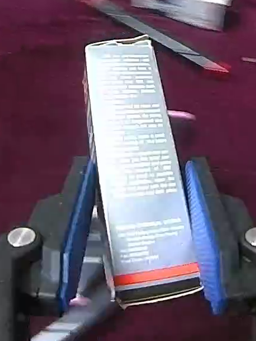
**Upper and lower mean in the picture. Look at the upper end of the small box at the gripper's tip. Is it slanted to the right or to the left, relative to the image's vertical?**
to the left

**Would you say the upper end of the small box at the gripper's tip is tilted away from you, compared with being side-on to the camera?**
yes

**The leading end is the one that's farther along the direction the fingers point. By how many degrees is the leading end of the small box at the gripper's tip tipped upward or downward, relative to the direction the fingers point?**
43 deg upward

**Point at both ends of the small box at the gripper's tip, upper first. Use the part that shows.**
x=117, y=40 and x=157, y=301

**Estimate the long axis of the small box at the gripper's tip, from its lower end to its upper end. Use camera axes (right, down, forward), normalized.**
(-0.13, -0.95, 0.29)

